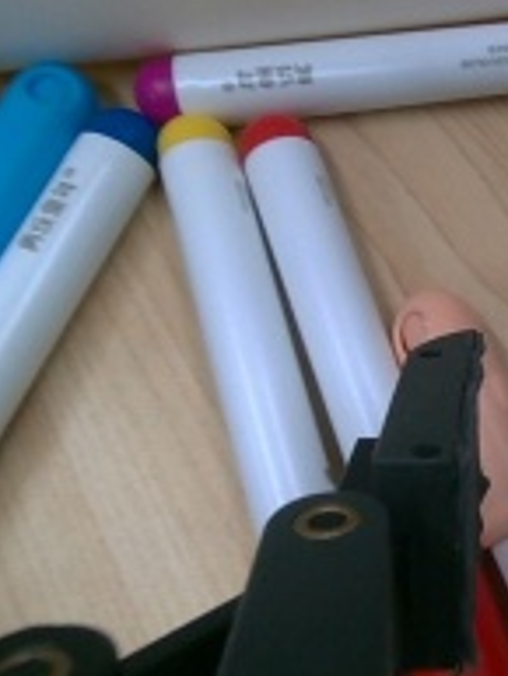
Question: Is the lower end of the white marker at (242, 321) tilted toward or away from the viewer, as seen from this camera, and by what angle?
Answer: toward by 26°

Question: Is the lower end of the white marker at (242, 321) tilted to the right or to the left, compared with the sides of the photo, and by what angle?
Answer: right by 15°

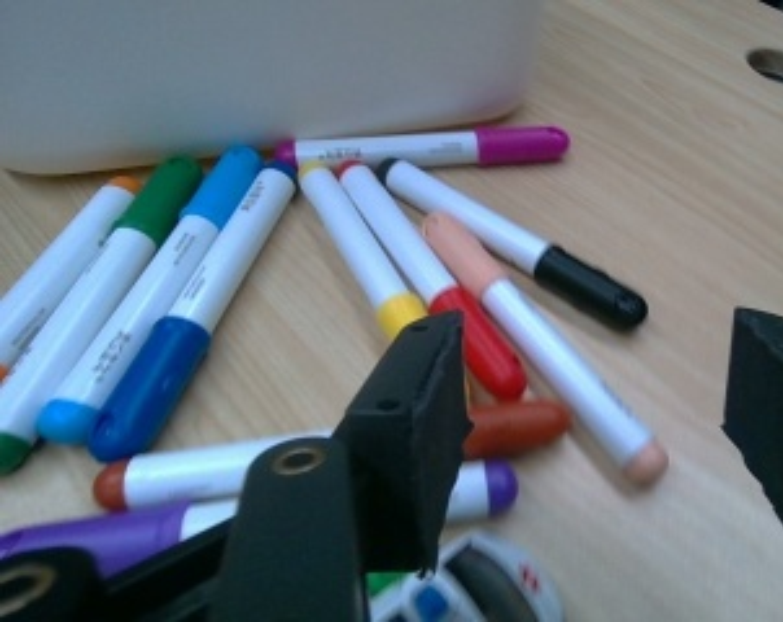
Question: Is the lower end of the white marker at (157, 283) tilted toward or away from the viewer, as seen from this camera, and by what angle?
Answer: toward by 31°

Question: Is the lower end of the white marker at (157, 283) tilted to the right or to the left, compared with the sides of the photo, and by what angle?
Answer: left by 34°

